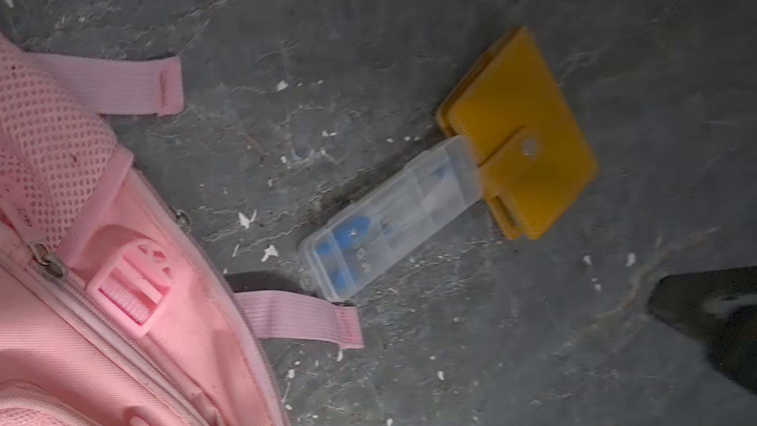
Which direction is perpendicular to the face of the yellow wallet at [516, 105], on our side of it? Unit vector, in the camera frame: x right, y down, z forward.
x=0.59, y=-0.13, z=-0.79
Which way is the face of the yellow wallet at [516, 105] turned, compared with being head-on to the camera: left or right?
Right.
